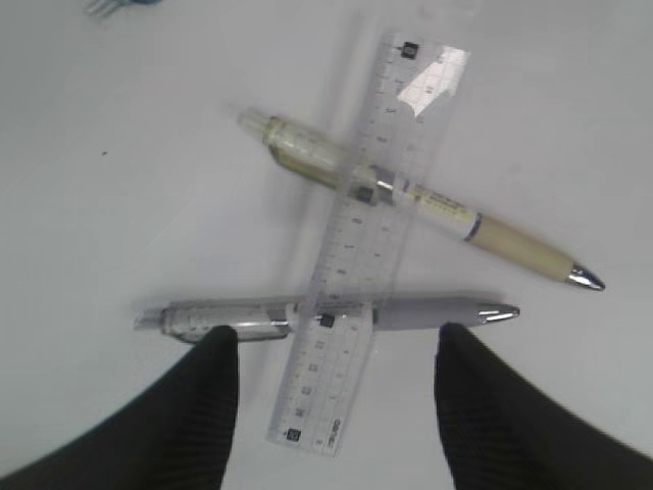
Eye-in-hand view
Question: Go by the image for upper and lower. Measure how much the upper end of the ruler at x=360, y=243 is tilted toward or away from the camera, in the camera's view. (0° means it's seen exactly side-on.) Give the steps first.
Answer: Ends: upper x=427, y=38; lower x=293, y=449
Axis, lower to upper (right, down, forward): [0.29, -0.93, -0.24]
Result: toward the camera by 15 degrees

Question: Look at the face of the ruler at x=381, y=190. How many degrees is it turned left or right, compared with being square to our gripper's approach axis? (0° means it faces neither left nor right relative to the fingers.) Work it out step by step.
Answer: Normal (right, down, forward): [-0.08, 0.23, -0.97]
Fingers: [0.01, -0.39, 0.92]
Result: left by 4 degrees

